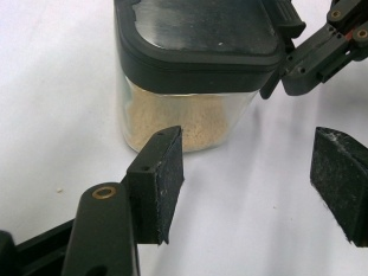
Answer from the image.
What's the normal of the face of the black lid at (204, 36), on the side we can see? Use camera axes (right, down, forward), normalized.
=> (0.19, -0.47, -0.86)
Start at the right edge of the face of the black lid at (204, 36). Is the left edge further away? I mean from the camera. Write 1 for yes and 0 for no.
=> 0
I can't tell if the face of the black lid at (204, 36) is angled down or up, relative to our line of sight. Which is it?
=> Up.
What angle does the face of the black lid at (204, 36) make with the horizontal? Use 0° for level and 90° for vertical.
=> 1°.
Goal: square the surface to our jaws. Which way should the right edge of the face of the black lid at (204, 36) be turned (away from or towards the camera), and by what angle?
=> Turn it towards the camera by 18°.
